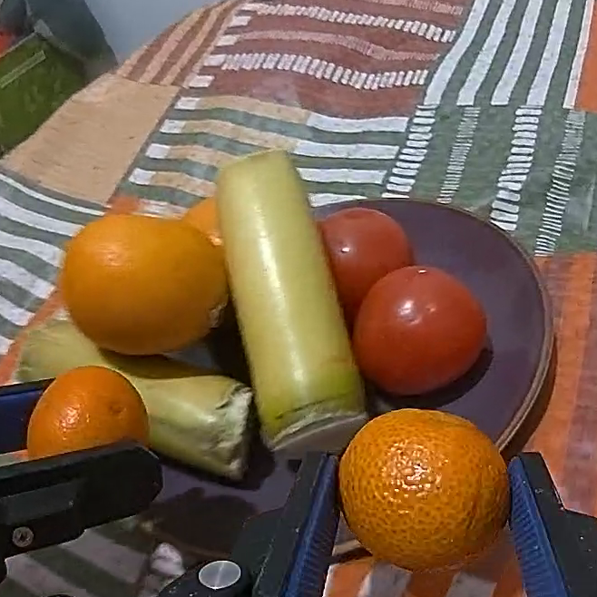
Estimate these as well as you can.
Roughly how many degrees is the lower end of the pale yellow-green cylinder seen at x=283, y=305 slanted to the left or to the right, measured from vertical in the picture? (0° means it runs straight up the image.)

to the right by 14°

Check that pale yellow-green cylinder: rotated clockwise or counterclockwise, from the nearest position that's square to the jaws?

counterclockwise

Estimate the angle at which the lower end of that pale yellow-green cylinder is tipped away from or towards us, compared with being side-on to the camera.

towards us by 23°

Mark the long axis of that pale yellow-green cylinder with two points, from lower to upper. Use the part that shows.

x=324, y=454 and x=249, y=155

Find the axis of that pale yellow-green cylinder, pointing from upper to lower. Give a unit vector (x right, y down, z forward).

[0.24, 0.90, -0.36]

